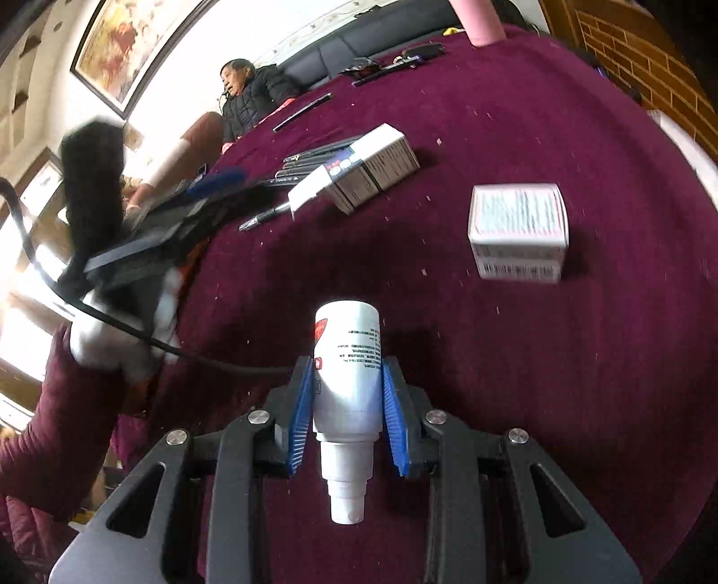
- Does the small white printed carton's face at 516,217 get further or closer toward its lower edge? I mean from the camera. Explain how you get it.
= Normal (right, down, forward): [-0.51, -0.41, -0.76]
Result: closer
